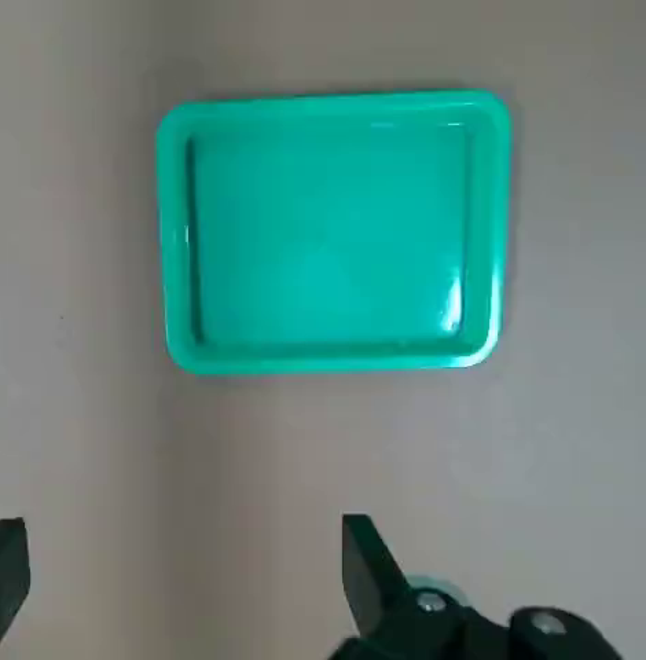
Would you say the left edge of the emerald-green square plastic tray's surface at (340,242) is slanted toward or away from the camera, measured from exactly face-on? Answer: toward the camera
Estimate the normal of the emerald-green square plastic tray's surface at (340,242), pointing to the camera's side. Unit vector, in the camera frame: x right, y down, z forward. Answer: x=0.15, y=0.18, z=-0.97
